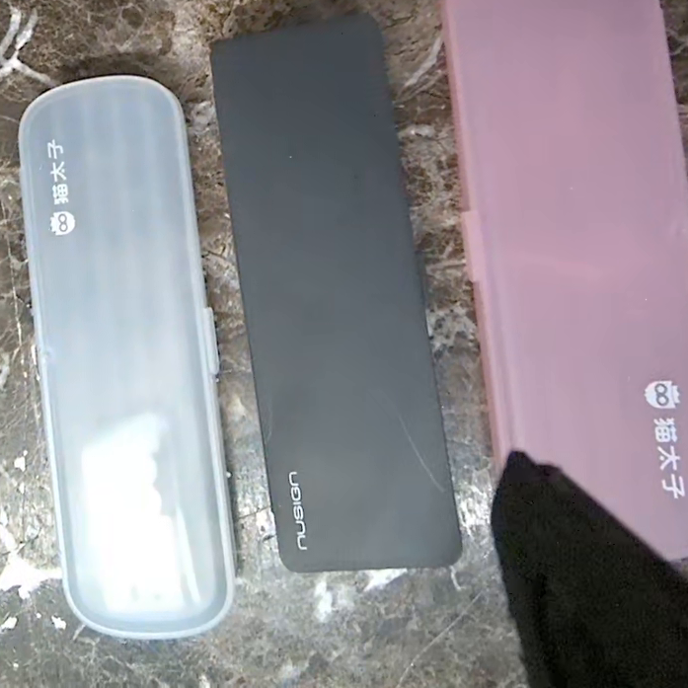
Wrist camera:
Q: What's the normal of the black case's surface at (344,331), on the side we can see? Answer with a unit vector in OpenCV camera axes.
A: x=0.05, y=0.23, z=-0.97
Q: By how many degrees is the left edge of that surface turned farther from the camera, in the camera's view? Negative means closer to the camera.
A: -3
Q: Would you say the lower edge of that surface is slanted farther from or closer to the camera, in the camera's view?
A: Farther
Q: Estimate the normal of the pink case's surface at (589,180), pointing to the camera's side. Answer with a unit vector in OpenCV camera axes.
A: x=0.04, y=0.26, z=-0.96
